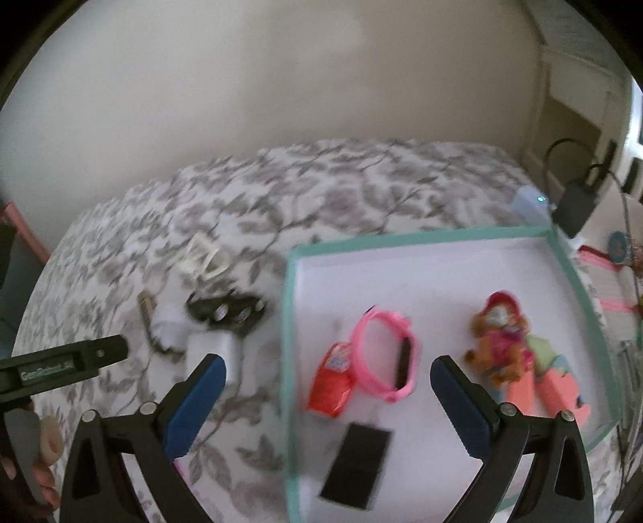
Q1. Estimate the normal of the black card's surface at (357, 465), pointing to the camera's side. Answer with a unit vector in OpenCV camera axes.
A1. (-0.12, -0.68, -0.73)

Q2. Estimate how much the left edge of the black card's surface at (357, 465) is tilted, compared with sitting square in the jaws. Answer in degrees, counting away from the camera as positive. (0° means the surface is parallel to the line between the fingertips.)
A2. 6

